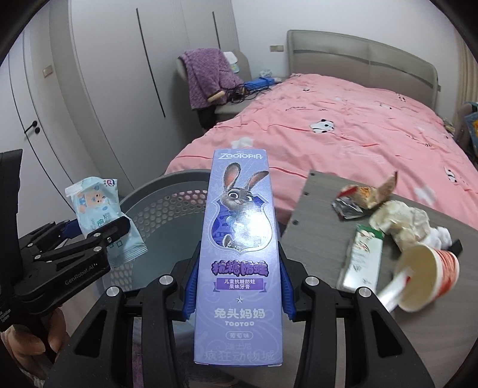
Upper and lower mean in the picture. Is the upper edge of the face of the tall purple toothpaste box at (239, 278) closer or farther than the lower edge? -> Farther.
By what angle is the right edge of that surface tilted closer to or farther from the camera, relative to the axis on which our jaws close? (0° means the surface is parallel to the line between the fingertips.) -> 0°.
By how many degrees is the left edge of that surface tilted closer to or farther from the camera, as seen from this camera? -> 0°.
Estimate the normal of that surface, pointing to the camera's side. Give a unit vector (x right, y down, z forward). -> [0.00, -0.64, -0.77]
